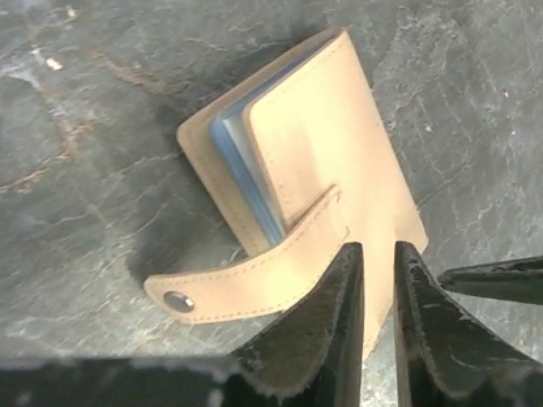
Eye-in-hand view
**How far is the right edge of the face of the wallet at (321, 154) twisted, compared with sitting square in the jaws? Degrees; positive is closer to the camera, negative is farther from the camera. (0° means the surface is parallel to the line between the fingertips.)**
-58

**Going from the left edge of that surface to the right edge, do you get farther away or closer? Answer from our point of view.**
Farther away.

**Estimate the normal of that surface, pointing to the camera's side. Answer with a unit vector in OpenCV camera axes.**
x=0.73, y=0.03, z=-0.68

